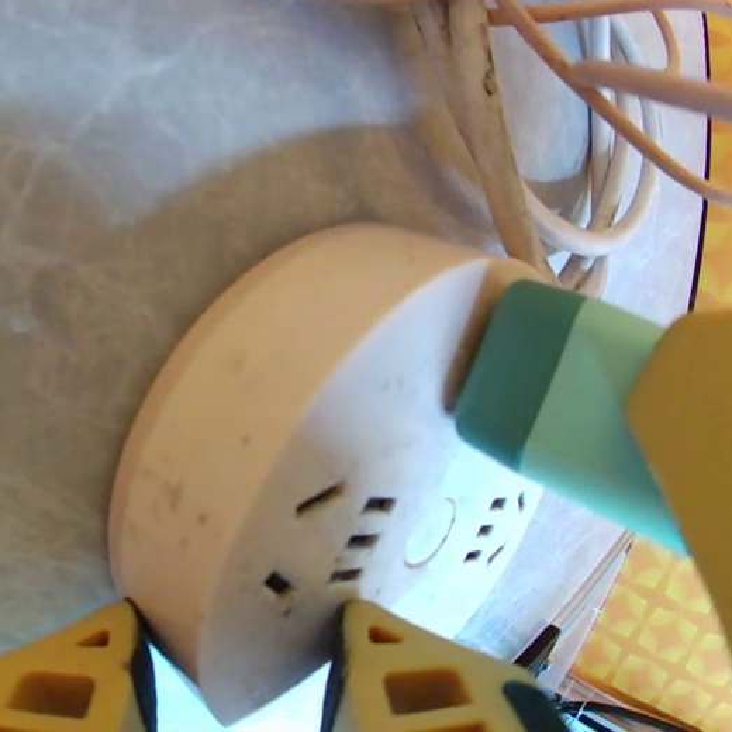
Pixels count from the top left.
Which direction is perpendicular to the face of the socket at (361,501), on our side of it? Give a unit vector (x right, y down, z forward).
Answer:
[0.69, 0.35, -0.63]
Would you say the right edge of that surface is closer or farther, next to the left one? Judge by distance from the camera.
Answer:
Farther
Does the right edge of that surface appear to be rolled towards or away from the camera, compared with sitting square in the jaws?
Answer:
Away from the camera
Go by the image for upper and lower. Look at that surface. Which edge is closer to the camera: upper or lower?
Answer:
The upper edge
